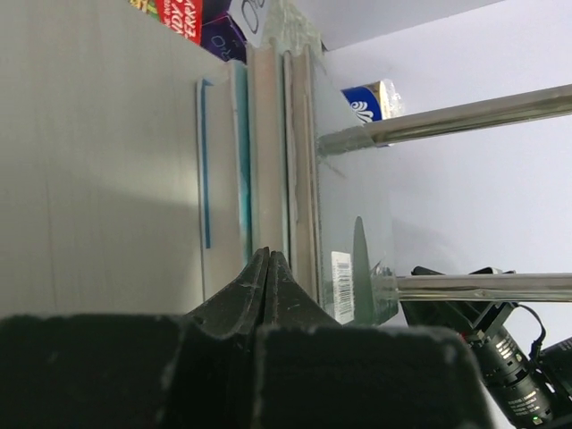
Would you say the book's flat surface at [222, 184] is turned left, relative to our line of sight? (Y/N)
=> Y
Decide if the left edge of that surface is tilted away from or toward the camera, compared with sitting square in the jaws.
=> away
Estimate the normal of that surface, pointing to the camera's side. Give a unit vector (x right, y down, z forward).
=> (-0.44, -0.05, -0.90)
